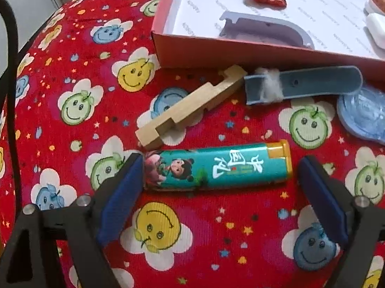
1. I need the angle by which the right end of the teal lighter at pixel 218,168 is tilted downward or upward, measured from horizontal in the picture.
Upward by 5°.
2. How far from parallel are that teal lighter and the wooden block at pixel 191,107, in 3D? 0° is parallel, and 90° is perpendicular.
31°.
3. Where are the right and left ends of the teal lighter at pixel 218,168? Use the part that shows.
291,160 and 146,172
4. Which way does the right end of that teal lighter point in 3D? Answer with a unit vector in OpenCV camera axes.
x=0.99, y=-0.07, z=-0.12
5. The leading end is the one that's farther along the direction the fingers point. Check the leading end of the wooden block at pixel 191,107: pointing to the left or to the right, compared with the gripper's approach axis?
To the right.
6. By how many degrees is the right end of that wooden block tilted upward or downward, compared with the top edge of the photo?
Upward by 32°.
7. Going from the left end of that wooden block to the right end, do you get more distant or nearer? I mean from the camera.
More distant.
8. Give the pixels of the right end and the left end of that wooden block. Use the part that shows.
246,73 and 137,141
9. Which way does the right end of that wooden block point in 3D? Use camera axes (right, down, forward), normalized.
x=0.83, y=-0.55, z=0.07
